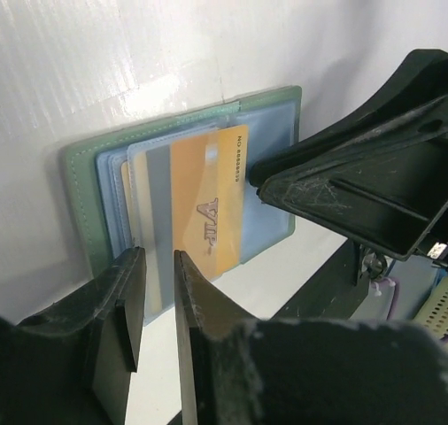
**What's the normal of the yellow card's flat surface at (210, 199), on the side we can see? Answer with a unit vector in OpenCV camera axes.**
(0.76, 0.28, -0.59)

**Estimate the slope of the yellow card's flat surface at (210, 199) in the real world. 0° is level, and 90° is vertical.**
2 degrees.

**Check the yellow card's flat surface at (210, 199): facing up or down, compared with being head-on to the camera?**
Down.

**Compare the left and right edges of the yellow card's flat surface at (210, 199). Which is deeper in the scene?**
The right edge.

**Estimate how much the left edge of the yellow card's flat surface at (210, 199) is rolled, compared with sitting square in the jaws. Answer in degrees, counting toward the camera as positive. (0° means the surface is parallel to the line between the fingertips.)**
42

